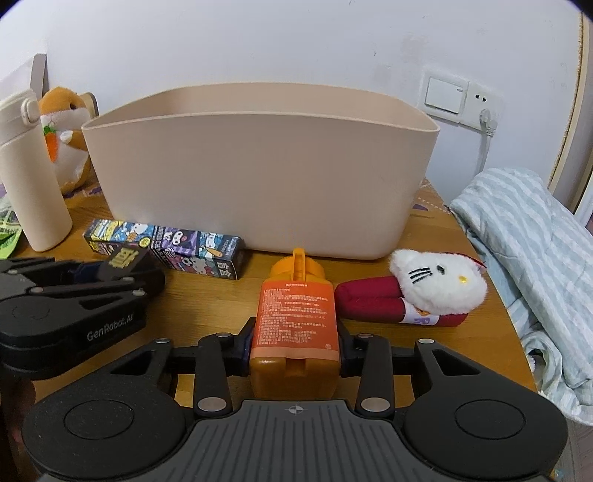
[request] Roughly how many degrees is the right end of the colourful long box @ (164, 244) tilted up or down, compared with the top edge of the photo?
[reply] down by 13°
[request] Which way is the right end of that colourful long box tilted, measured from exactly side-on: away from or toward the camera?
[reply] toward
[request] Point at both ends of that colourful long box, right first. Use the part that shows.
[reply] (244, 263) and (85, 225)
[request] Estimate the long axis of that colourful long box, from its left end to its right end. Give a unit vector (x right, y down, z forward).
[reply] [0.97, 0.20, -0.10]
